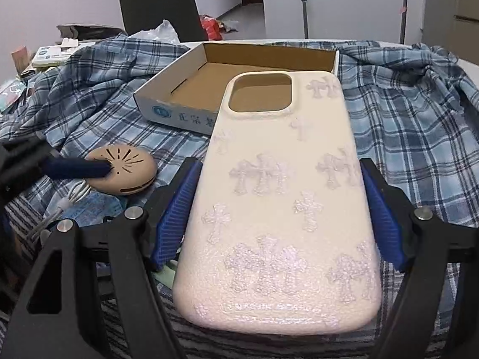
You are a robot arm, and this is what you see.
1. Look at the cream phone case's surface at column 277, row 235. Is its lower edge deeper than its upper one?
no
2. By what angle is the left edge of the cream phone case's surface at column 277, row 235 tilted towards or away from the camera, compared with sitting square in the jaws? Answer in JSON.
{"direction": "away", "degrees": 2}
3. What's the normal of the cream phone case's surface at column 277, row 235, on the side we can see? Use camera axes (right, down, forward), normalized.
[-0.12, -0.63, -0.77]
